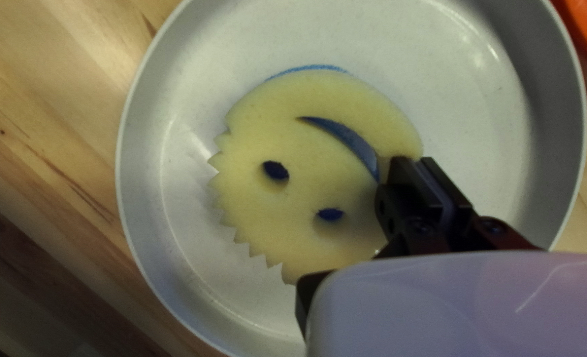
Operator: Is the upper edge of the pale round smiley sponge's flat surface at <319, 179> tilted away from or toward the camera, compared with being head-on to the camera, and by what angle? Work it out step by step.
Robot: Normal (right, down, forward): (-0.10, 0.41, -0.91)
Result: 24 degrees toward.
